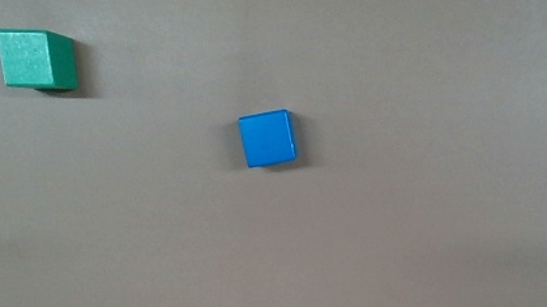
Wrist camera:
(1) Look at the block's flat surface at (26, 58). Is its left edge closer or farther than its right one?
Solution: Farther.
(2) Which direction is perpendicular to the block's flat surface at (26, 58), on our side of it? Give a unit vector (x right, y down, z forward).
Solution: x=-0.09, y=0.06, z=-0.99
